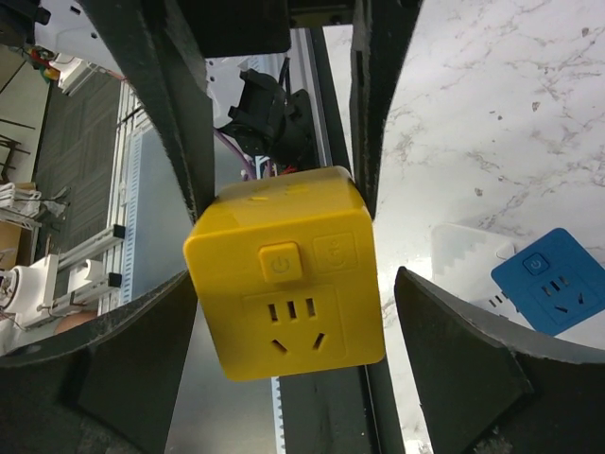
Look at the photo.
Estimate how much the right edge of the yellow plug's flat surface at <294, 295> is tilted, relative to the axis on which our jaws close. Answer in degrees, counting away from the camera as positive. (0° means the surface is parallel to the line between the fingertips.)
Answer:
0
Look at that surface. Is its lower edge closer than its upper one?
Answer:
No.
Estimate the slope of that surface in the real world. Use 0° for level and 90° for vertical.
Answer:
51 degrees.
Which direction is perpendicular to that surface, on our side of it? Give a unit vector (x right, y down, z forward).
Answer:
[0.01, 0.35, -0.94]
